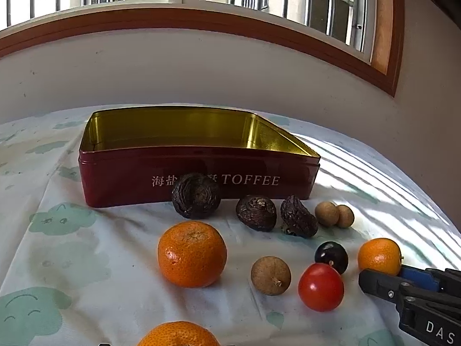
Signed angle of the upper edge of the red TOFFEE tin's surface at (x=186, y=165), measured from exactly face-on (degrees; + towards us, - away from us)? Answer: 24
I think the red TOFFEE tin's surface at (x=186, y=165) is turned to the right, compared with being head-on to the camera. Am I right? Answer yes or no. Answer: Yes.
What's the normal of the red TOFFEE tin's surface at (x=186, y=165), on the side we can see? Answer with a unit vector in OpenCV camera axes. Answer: [0.36, 0.43, -0.83]
